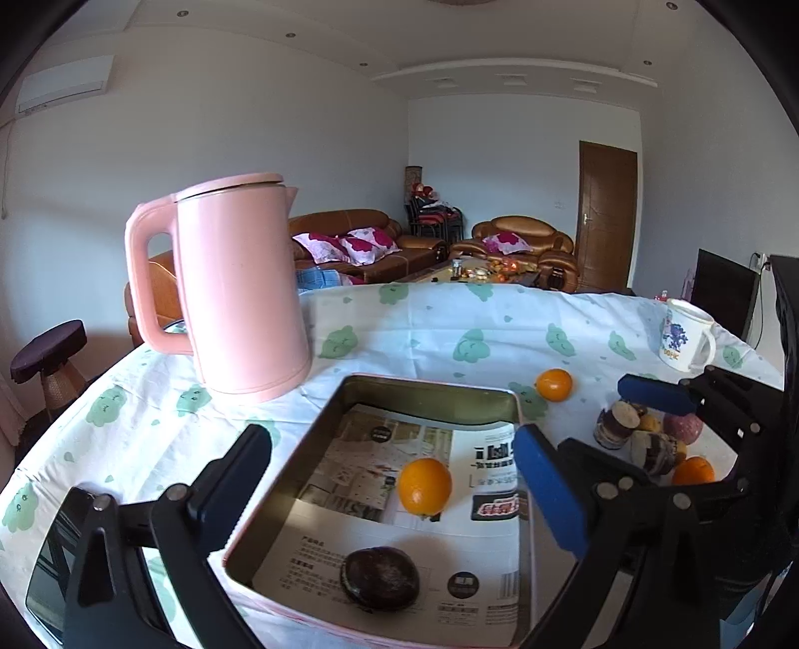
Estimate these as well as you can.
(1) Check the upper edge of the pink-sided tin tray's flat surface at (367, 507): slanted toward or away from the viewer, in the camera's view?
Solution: Away from the viewer
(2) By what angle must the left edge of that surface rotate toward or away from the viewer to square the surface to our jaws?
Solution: Turn it toward the viewer by 1°
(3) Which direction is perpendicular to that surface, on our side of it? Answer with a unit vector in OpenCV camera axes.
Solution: x=0.00, y=-0.92, z=-0.40
